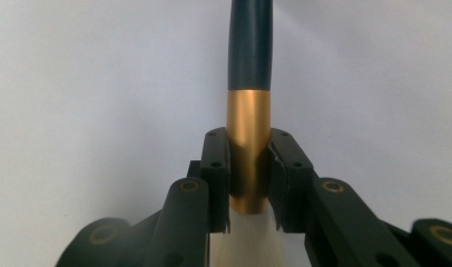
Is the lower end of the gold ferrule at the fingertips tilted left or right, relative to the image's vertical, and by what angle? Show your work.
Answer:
Ends: lower 250,213; upper 248,90
Result: Right by 1 deg.
